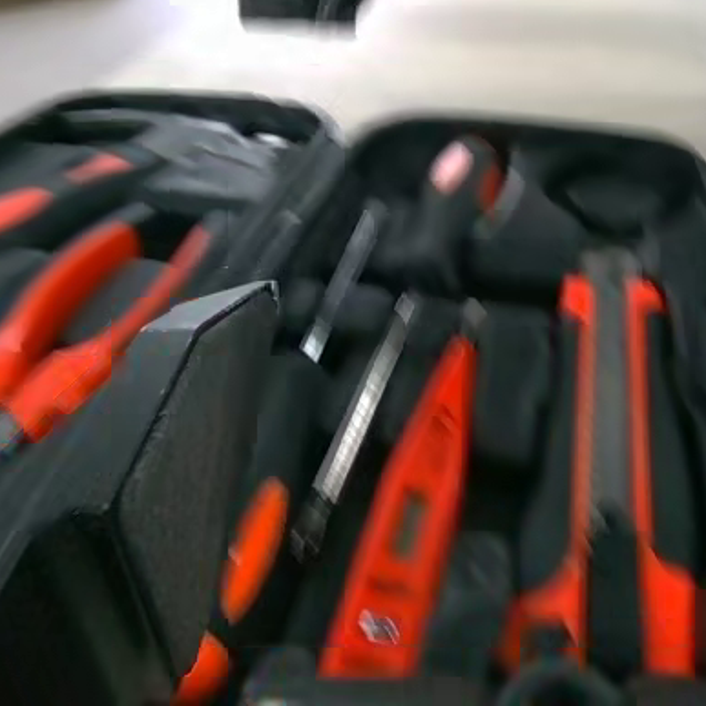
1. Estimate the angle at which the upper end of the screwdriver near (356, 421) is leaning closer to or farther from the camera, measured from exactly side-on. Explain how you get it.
Ends: upper (413, 295); lower (295, 558)
Axis, lower to upper (right, down, forward): [0.34, -0.70, 0.62]
Result: 35 degrees farther
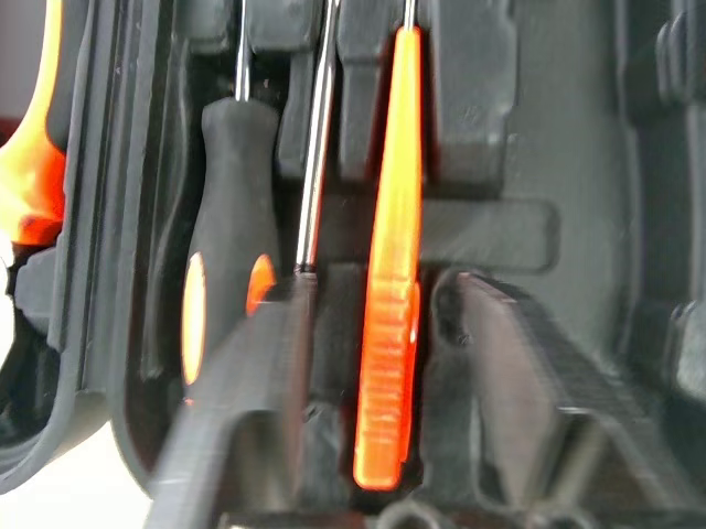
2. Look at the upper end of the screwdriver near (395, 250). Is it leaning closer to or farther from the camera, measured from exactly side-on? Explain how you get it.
Ends: upper (411, 0); lower (379, 490)
Axis, lower to upper (right, down, forward): [0.08, -0.99, 0.11]
Result: farther
